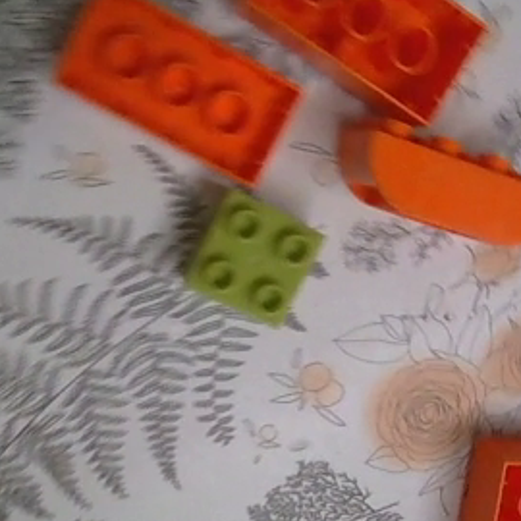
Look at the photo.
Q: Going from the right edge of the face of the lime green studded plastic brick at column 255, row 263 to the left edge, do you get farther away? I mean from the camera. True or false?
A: False.
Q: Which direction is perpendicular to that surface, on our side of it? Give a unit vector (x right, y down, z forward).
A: (0.18, 0.12, -0.98)
